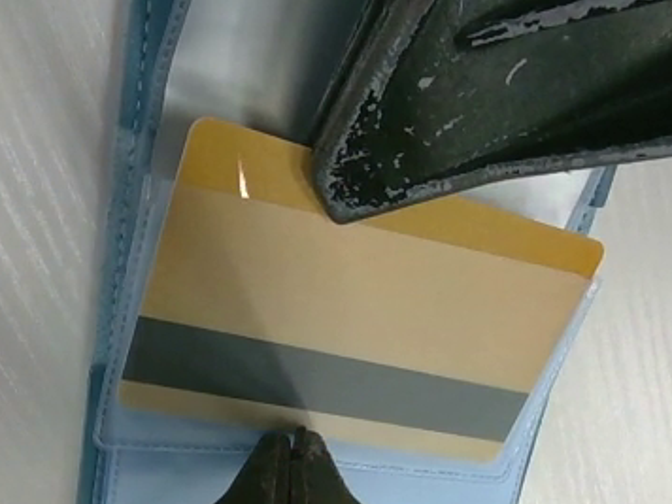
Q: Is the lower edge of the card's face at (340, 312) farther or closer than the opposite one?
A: farther
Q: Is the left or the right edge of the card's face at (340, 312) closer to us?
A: the left edge
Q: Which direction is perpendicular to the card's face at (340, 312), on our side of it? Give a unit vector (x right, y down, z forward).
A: [0.34, 0.39, -0.86]
